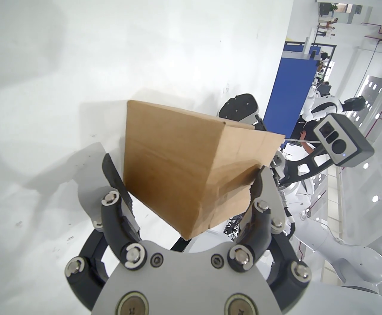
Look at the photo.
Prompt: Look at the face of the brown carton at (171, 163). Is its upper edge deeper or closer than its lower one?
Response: Closer.

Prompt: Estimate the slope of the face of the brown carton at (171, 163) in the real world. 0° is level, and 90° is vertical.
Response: 88°.

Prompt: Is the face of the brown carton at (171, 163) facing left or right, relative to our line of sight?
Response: Left.

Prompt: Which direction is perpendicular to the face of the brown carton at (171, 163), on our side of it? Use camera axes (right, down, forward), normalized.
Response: x=-0.52, y=0.20, z=-0.83

